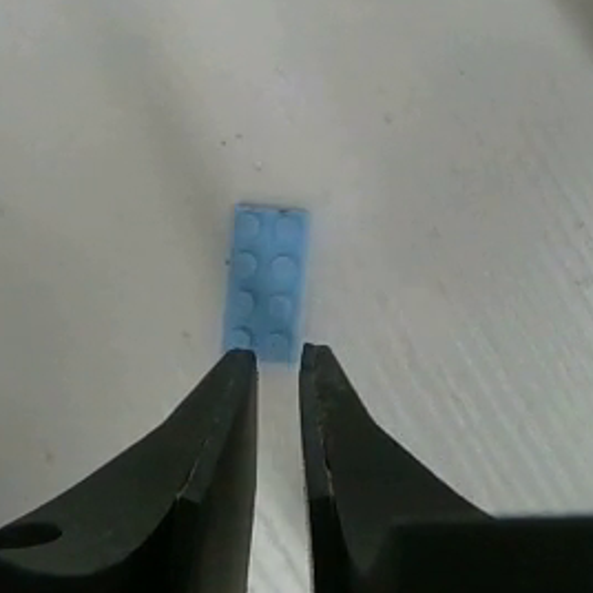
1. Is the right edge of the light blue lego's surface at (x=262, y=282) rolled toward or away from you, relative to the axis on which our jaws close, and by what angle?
Toward by 7 deg.
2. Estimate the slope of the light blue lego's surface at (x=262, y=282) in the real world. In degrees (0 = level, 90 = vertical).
1 deg.
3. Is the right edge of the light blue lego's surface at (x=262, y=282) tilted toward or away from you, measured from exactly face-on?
Toward.
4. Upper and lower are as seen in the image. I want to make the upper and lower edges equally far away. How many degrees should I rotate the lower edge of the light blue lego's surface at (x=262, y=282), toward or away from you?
Turn it toward me by 3 deg.
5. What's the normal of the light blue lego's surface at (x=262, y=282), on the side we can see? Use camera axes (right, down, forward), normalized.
(-0.14, 0.06, -0.99)
